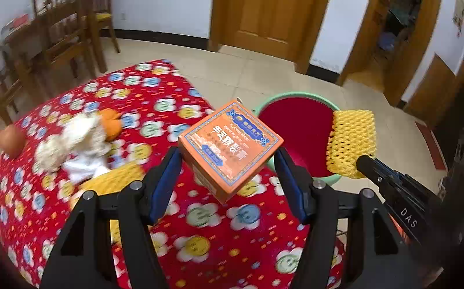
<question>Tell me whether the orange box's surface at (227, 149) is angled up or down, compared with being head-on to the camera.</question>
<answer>Up.</answer>
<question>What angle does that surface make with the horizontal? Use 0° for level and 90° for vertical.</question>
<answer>9°.</answer>
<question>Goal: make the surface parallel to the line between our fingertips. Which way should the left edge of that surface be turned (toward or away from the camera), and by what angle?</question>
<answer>Turn it 5° away from the camera.</answer>
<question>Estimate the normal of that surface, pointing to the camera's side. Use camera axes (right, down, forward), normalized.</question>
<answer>x=0.11, y=-0.44, z=-0.89</answer>
